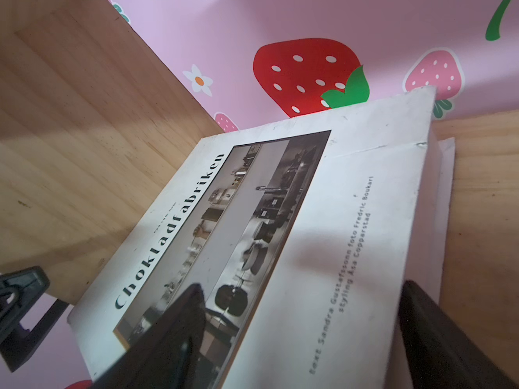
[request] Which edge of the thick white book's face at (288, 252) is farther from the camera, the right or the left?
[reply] The left edge.
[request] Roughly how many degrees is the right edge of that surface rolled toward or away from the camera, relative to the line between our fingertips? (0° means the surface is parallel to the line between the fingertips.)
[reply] Toward the camera by 30°.
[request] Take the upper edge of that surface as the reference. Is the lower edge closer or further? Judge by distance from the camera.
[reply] Closer.
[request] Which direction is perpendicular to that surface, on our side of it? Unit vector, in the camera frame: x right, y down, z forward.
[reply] [-0.60, -0.55, -0.59]
